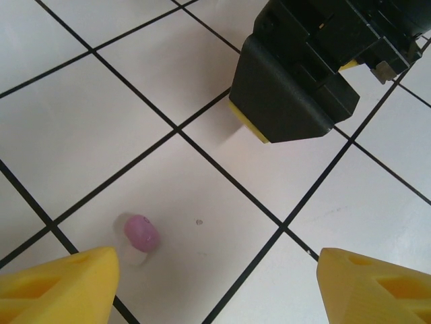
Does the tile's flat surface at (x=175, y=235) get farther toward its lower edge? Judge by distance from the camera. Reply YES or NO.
NO
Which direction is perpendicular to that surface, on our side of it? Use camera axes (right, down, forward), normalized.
(0.17, -0.44, -0.88)
